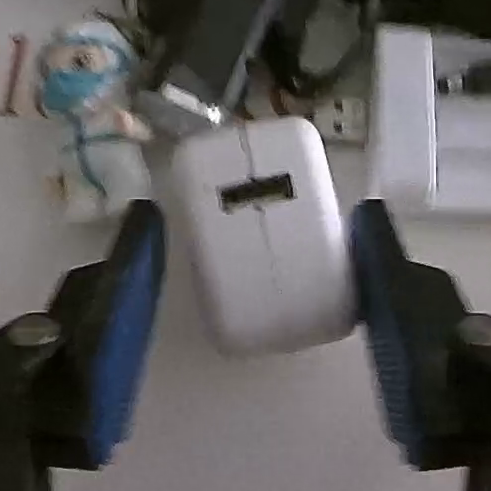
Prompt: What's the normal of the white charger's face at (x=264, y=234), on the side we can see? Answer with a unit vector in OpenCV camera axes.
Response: x=-0.03, y=-0.01, z=-1.00

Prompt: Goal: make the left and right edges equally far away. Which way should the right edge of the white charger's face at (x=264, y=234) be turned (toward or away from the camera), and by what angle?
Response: 0°

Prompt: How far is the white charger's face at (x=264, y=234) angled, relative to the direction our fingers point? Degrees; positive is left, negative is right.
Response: 2

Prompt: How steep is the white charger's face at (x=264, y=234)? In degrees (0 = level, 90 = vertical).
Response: 9°

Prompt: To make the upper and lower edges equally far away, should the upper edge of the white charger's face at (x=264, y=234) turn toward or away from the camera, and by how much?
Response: Turn it 2° toward the camera

